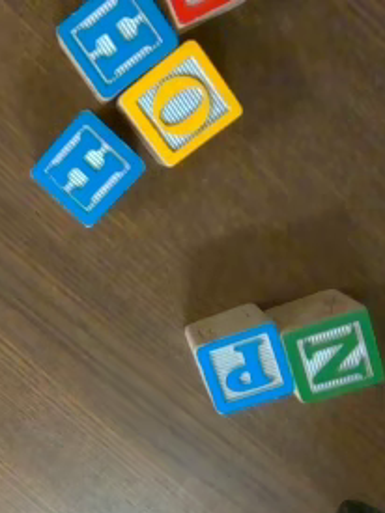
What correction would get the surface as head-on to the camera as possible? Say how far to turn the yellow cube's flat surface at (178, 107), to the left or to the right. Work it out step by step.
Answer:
Normal (right, down, forward): x=0.15, y=0.27, z=-0.95
Result: turn it 8° to the left
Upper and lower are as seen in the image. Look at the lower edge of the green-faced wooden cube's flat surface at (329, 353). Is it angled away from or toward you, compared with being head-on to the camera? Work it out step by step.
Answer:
Normal (right, down, forward): x=0.11, y=0.17, z=-0.98
Result: away from me
